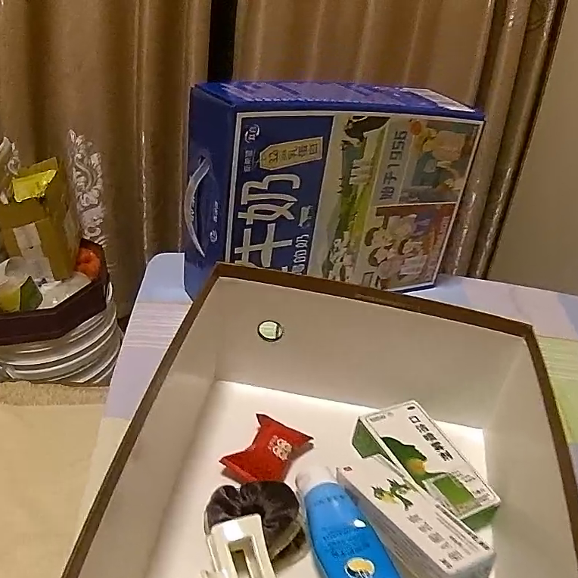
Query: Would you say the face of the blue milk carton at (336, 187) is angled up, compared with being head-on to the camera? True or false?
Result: false
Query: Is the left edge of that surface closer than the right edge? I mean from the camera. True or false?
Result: true
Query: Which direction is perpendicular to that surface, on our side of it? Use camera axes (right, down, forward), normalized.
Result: [0.47, 0.51, -0.72]
